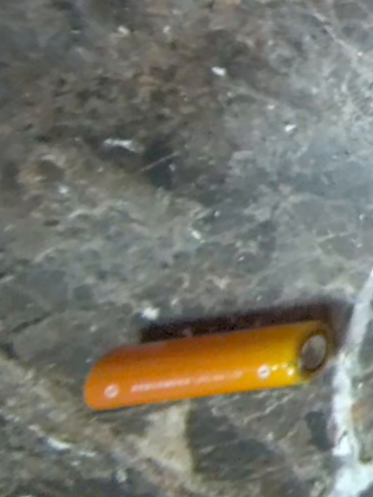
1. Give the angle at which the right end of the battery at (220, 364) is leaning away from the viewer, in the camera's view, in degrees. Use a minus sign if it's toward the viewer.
-44
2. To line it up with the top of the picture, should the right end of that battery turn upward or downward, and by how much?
Turn it 7° downward
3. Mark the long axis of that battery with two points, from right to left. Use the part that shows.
(332, 350) and (85, 382)
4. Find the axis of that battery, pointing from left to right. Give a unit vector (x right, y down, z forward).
[0.69, -0.01, -0.72]
